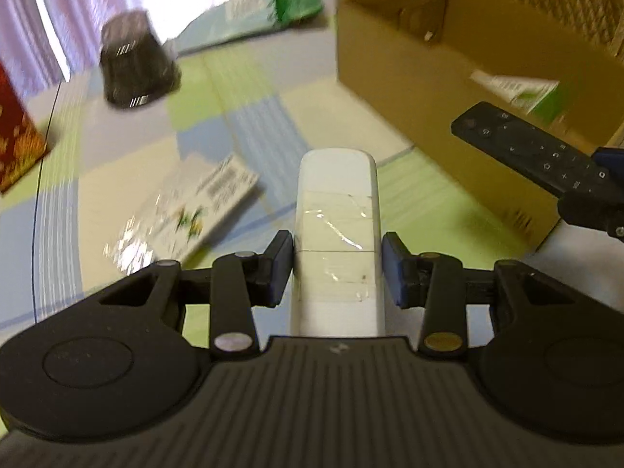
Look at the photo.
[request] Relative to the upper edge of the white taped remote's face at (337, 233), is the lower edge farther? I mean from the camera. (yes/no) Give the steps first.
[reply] Normal (right, down, forward): [-0.07, -0.37, -0.93]
Result: no
